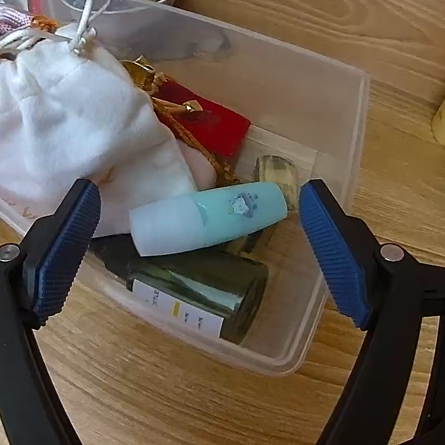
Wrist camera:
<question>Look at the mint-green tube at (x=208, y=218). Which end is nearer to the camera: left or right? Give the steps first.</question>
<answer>Ends: right (x=285, y=197); left (x=131, y=235)
Axis, left to right (right, down, forward): (0.91, -0.24, 0.34)
Result: left</answer>
